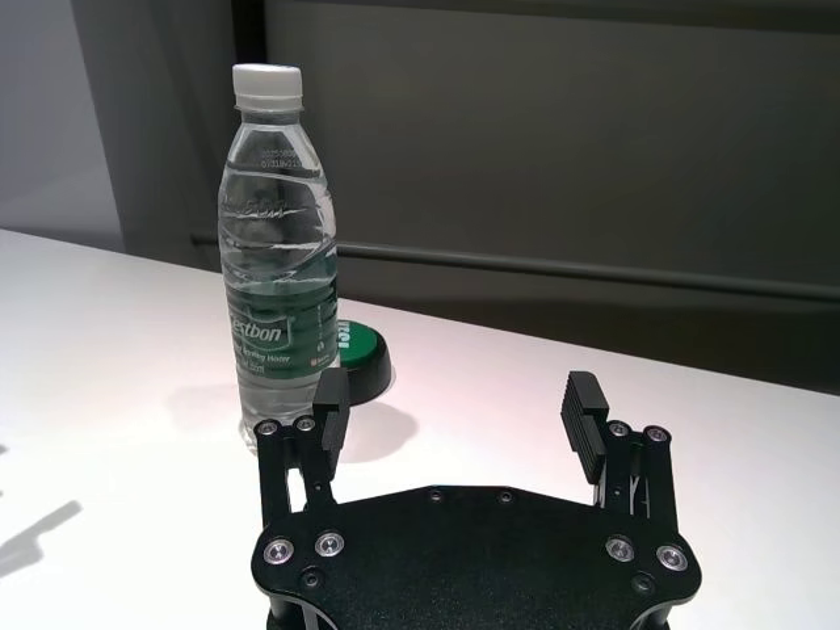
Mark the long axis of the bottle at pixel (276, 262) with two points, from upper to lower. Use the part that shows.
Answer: (268, 65) and (283, 446)
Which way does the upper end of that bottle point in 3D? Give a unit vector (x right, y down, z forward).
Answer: (0.07, -0.92, -0.38)
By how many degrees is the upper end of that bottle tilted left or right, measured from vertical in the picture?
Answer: left by 2 degrees
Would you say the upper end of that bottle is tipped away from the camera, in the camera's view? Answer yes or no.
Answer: no
